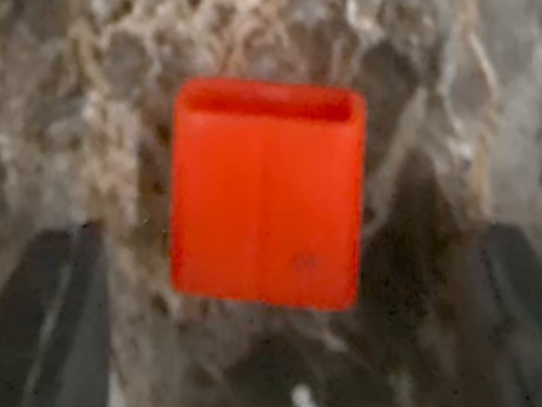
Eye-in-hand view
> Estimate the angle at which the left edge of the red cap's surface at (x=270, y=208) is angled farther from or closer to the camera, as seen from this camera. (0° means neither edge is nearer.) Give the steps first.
Normal (right, down, forward): (-0.10, 0.46, -0.88)
Result: 7 degrees farther
